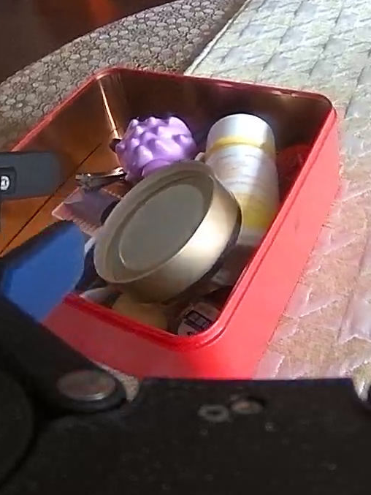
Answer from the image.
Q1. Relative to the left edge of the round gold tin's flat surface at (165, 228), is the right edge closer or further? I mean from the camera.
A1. closer

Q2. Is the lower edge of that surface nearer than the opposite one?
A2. yes

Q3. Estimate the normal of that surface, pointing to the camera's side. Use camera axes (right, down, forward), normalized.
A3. x=-0.62, y=-0.58, z=-0.52

